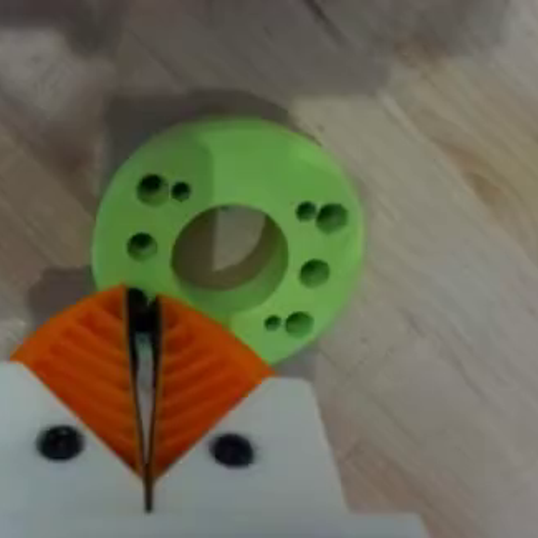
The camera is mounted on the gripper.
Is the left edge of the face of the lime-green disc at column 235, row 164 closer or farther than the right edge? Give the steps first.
Normal (right, down, forward): x=0.24, y=0.33, z=-0.91
Result: Closer
